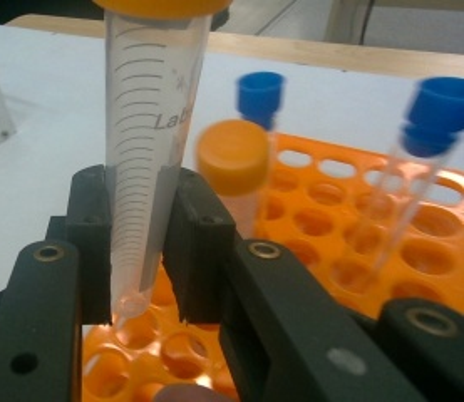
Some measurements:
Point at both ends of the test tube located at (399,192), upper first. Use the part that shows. (457,79) and (350,288)
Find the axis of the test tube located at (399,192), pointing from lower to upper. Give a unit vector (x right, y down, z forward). x=0.04, y=-0.70, z=-0.72
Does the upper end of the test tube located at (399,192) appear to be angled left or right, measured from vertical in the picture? right
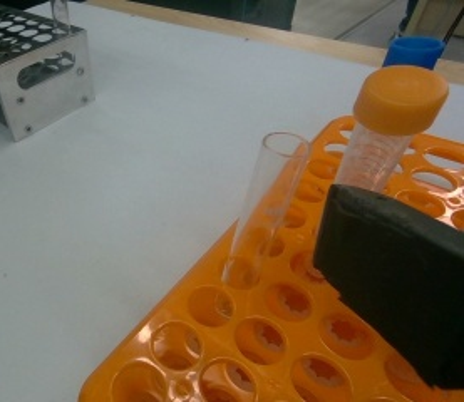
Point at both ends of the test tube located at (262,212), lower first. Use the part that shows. (235,287) and (291,133)
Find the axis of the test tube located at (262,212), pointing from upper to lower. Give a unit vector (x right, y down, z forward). x=-0.20, y=0.76, z=0.62
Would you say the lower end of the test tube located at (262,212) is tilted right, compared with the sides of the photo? no
